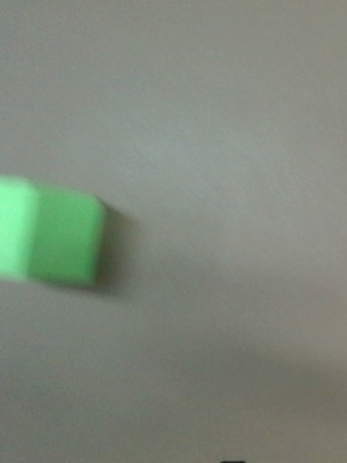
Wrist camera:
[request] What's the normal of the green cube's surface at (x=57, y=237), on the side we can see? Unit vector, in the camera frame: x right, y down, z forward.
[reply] (0.82, 0.13, -0.55)
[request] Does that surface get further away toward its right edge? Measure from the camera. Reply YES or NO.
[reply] YES
